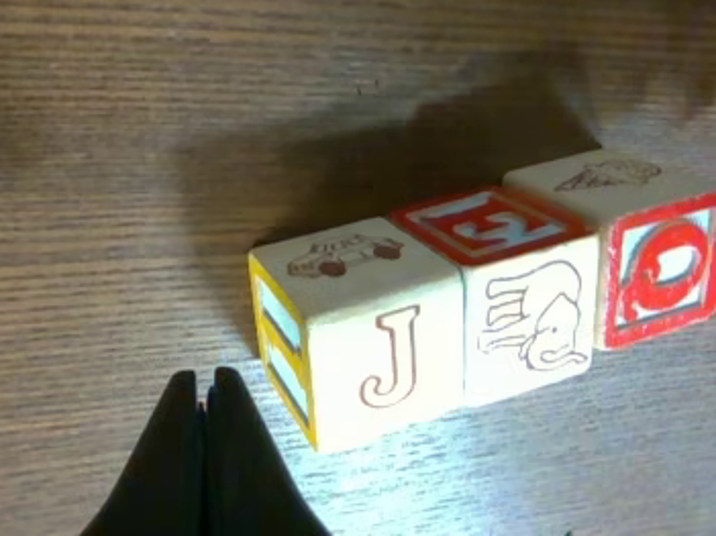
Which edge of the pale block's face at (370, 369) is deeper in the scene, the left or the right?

Right.

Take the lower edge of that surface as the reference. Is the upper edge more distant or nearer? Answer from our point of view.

Nearer.

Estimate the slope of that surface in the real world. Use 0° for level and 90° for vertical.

2°.

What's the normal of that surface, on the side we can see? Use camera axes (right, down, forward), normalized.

x=0.42, y=0.39, z=-0.82

